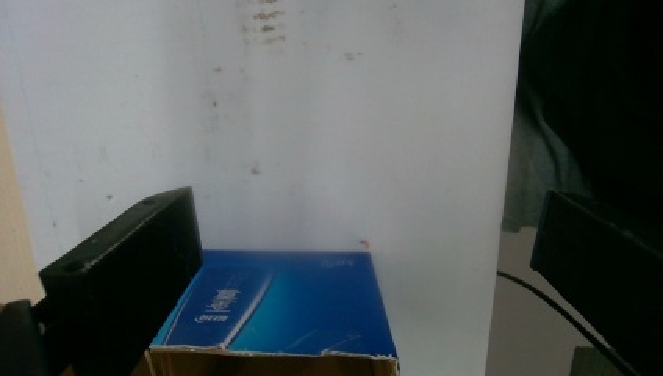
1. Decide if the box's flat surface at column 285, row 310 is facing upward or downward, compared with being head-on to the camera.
Up
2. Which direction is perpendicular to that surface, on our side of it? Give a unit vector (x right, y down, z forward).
[0.02, -0.98, -0.19]
